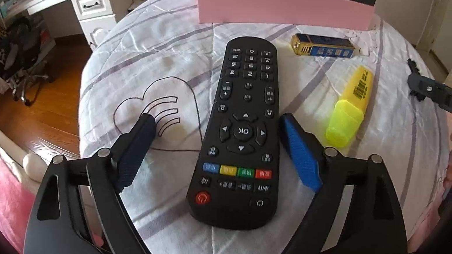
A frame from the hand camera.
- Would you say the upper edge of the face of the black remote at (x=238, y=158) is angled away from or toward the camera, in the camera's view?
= Away.
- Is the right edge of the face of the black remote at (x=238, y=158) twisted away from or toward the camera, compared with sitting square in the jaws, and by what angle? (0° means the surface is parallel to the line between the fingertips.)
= 3 degrees toward.
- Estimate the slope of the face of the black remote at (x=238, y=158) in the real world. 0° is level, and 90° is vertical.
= 2 degrees.
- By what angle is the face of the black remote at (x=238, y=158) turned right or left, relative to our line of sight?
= 5 degrees right.
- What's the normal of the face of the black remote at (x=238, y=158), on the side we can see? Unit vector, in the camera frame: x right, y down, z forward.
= (0.02, -0.50, -0.87)
